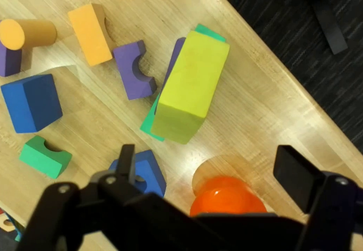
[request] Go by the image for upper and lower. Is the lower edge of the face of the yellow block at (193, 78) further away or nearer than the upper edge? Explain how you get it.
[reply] Normal (right, down, forward): x=0.14, y=-0.36, z=-0.92
Result: nearer
